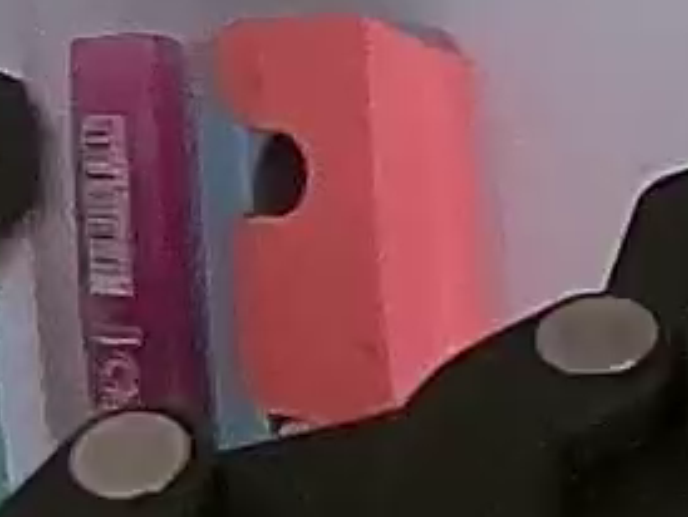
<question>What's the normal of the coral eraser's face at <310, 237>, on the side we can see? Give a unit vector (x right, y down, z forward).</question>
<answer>[-0.55, 0.03, -0.83]</answer>
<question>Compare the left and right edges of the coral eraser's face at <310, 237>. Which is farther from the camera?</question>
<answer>left</answer>
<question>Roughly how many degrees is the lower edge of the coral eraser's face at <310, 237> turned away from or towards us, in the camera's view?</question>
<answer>1° away</answer>
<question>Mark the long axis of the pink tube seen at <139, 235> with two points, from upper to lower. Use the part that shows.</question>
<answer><133, 32> and <154, 437></answer>
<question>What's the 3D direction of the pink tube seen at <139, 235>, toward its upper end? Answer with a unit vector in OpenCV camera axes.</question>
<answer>[-0.04, -1.00, 0.03]</answer>
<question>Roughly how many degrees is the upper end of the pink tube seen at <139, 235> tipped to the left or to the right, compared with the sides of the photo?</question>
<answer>3° left</answer>
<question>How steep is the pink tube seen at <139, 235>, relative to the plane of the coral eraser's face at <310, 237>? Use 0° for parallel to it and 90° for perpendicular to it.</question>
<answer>2°</answer>
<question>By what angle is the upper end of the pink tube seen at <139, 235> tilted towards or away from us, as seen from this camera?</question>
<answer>3° away</answer>
